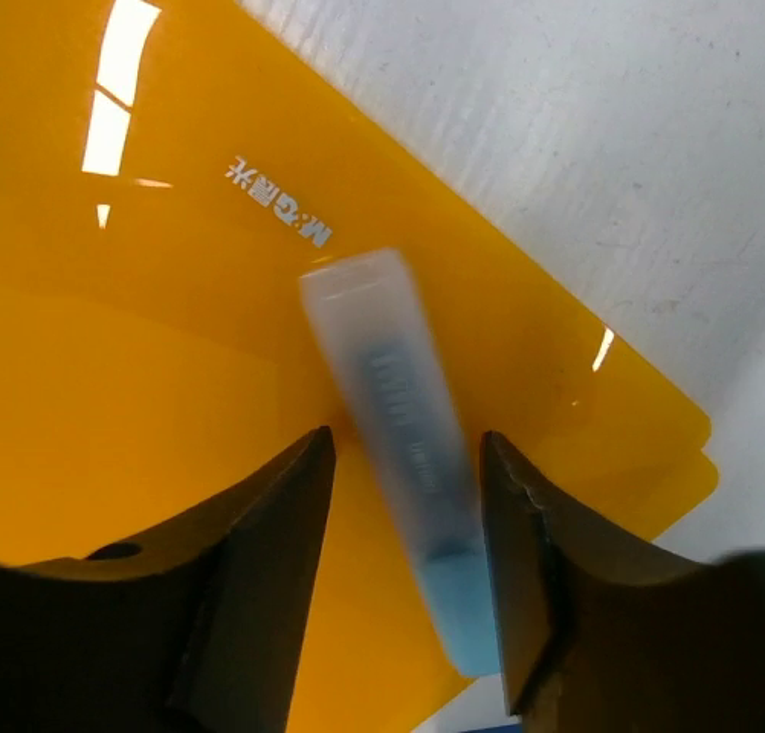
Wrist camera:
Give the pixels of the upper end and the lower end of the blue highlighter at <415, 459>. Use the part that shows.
<349, 258> and <487, 676>

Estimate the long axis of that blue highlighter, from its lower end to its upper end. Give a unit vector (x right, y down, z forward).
[-0.30, -0.92, -0.25]

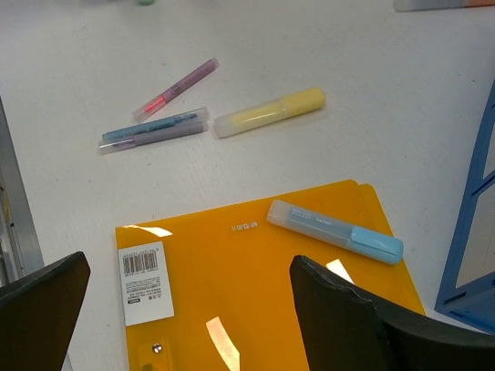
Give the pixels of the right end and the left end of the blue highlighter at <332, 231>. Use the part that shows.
<402, 256> and <269, 209>

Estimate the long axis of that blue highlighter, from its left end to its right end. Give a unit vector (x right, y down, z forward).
[0.92, 0.32, -0.21]

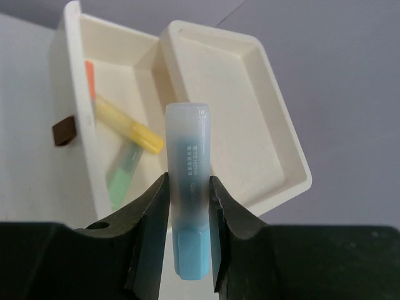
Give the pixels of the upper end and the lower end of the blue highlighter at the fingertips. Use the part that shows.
<188, 103> and <192, 280>

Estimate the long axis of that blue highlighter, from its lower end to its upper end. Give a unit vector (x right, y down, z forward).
[-0.01, -0.96, -0.29]

